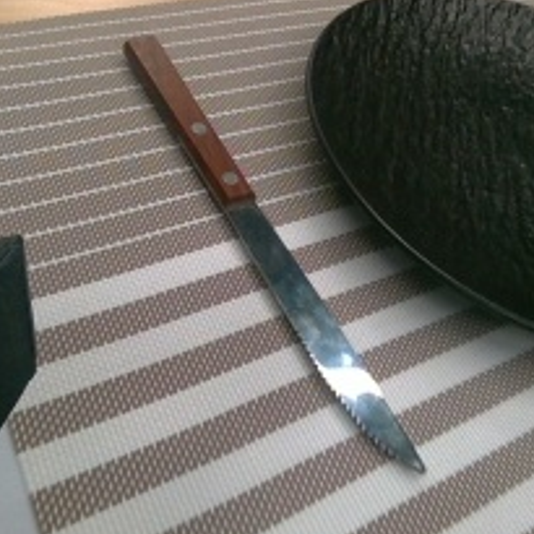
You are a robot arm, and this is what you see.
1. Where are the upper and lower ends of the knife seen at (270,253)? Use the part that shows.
(134,36) and (411,477)
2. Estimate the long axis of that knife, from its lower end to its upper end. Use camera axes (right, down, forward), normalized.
x=-0.50, y=-0.80, z=0.33
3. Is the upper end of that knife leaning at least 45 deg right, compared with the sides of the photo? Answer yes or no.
No.
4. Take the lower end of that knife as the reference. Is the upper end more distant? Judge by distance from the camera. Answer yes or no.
Yes.
